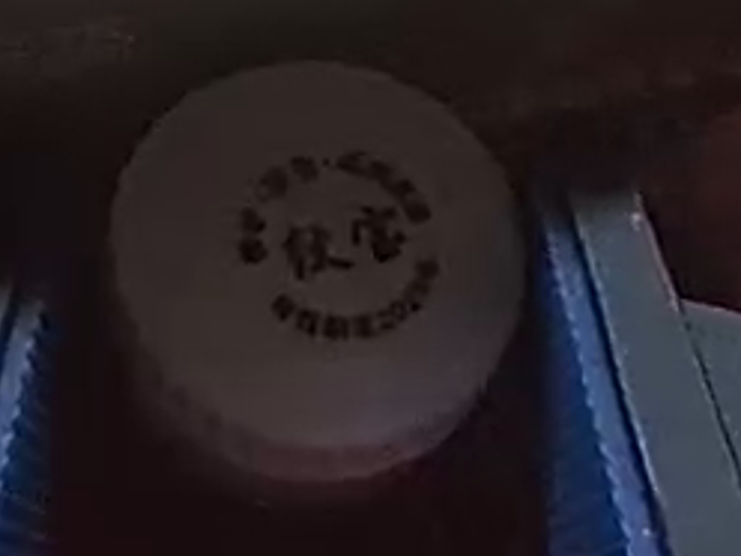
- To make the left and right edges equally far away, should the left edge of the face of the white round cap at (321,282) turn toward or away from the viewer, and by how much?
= Turn it away from the viewer by 6 degrees.
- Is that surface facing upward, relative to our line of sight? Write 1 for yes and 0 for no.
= 1
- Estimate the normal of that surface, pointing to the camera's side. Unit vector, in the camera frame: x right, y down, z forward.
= x=0.13, y=-0.29, z=-0.95
